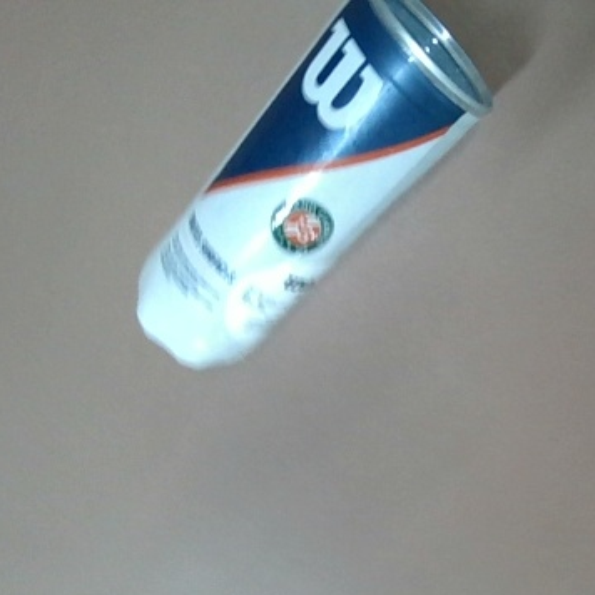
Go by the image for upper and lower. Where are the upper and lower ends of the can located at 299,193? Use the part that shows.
446,29 and 162,346
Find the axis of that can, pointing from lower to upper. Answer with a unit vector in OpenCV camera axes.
[0.60, -0.59, -0.53]
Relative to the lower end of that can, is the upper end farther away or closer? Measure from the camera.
Closer.
